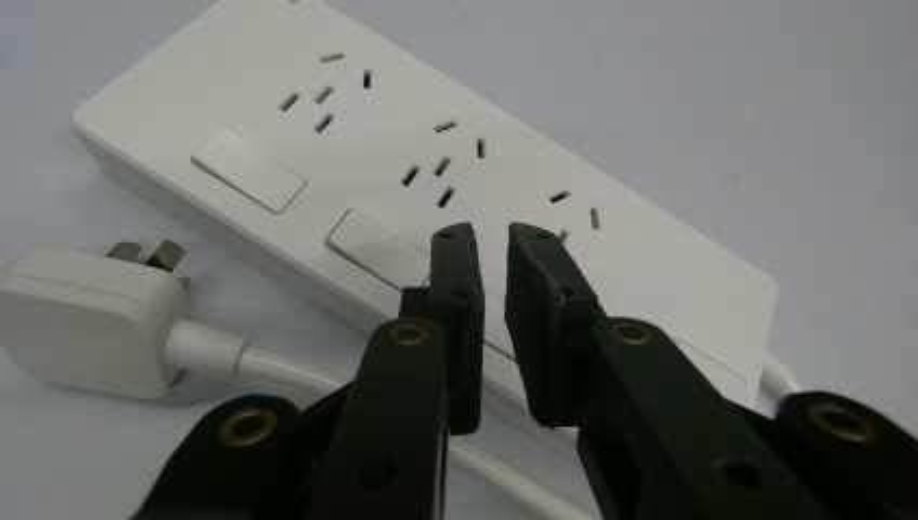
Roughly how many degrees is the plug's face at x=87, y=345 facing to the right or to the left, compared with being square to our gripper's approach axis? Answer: Left by 2°.
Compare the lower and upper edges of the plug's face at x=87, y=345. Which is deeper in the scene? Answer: Lower.
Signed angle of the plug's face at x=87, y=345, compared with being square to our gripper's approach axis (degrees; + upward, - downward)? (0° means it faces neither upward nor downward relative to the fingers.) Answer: -24
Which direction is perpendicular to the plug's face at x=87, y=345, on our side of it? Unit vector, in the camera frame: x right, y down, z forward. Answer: x=-0.04, y=0.66, z=-0.75
